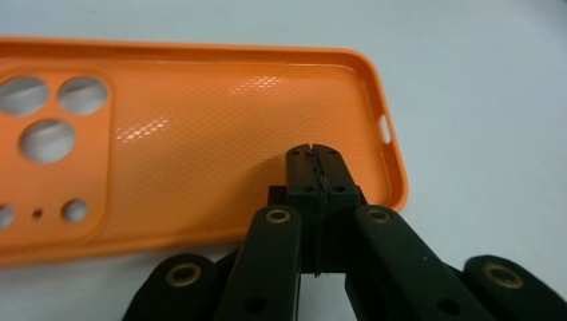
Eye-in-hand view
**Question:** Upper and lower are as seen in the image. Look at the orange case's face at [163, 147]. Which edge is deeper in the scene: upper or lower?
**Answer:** The upper edge

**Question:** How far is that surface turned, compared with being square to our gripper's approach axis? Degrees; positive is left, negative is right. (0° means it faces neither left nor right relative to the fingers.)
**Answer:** -16

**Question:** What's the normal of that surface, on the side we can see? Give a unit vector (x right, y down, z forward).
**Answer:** [0.21, -0.36, -0.91]

